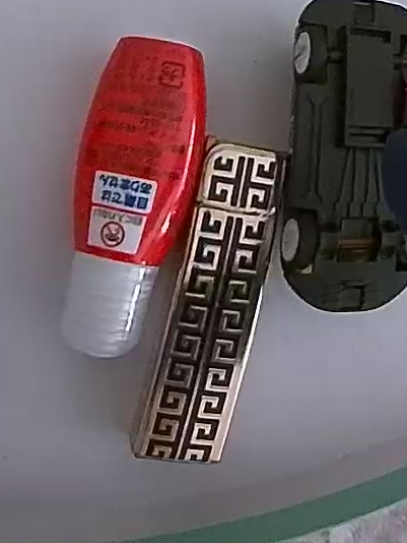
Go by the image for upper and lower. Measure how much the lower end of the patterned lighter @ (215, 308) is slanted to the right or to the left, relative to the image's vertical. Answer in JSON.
{"direction": "left", "degrees": 14}
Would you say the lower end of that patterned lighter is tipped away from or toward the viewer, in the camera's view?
away
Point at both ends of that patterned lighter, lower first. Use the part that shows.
(172, 465) and (251, 145)
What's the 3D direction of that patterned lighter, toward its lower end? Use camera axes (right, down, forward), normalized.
[-0.21, 0.98, 0.08]
